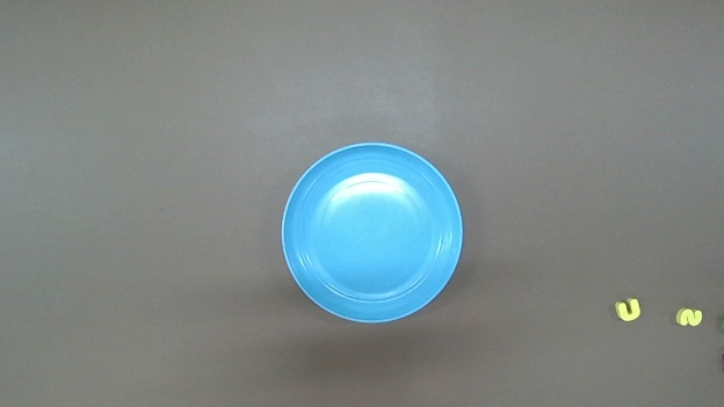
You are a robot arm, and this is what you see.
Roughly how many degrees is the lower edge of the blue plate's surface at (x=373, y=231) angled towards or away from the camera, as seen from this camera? Away by 5 degrees
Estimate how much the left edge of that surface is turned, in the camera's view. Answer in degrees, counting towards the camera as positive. 0
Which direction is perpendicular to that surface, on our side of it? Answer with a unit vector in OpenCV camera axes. x=-0.02, y=0.02, z=-1.00
